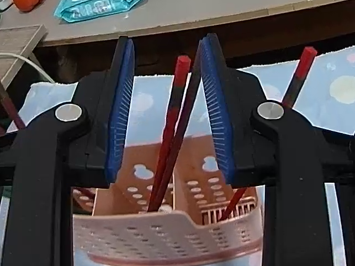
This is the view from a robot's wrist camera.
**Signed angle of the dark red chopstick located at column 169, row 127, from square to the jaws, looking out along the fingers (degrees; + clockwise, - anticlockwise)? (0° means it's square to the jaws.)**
9

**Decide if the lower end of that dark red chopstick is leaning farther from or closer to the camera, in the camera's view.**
Farther from the camera.

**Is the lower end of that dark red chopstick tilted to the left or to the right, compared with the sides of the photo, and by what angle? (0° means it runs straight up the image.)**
To the left by 13°.

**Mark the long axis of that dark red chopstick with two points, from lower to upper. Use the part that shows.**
column 153, row 197 and column 185, row 55

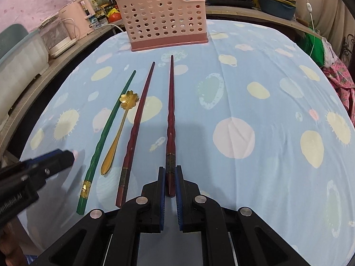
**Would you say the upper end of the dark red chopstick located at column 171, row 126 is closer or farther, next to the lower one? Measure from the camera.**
Farther.

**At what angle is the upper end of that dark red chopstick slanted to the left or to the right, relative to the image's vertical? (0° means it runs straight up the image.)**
To the right by 1°.

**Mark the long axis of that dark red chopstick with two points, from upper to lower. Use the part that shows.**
column 171, row 55 and column 170, row 197

